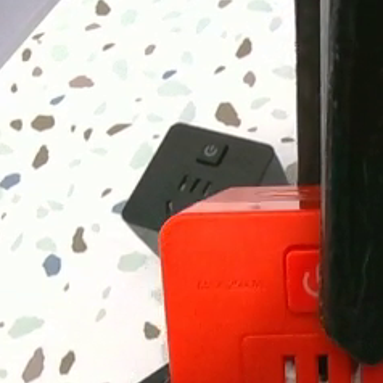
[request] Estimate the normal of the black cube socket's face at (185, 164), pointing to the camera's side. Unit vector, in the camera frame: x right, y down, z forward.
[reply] (-0.36, -0.51, -0.78)
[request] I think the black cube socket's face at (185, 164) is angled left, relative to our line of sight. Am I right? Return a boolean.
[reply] true
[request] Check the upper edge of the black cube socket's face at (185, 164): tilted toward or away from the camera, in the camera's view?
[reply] away from the camera
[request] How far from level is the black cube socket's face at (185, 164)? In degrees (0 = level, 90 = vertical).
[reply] 1°
